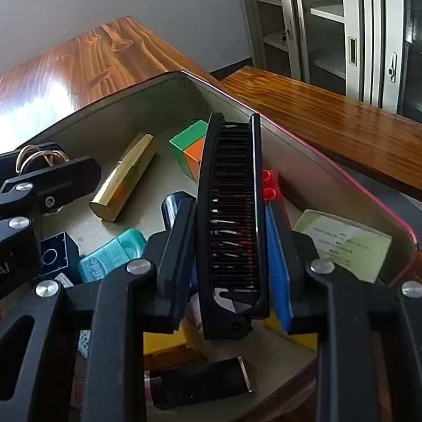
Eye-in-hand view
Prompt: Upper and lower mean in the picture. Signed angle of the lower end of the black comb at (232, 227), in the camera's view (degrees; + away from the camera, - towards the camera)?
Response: -27

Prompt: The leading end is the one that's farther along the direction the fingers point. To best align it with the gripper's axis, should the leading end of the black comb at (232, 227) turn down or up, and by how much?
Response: turn it down by 34°

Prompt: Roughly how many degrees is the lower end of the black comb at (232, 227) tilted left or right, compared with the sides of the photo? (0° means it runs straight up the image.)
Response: right by 1°

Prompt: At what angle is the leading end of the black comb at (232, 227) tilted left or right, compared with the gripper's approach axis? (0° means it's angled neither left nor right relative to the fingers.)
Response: left by 1°

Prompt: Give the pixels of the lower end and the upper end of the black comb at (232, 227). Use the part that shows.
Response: (234, 339) and (229, 113)

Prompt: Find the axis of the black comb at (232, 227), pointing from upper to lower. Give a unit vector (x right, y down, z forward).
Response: (-0.02, 0.89, -0.45)

